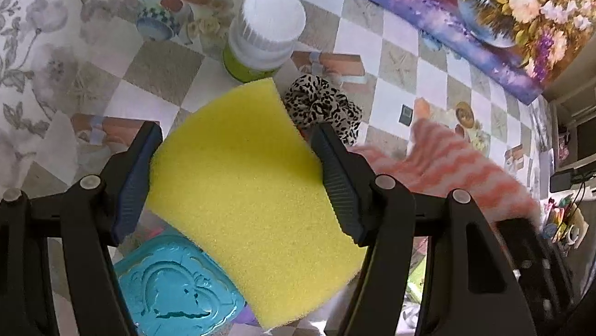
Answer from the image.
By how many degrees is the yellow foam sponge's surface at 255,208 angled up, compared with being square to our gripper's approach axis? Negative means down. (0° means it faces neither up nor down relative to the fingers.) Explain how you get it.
Normal (right, down, forward): [0.26, -0.02, -0.97]
Fingers: [-0.21, -0.62, 0.76]
Result: 40
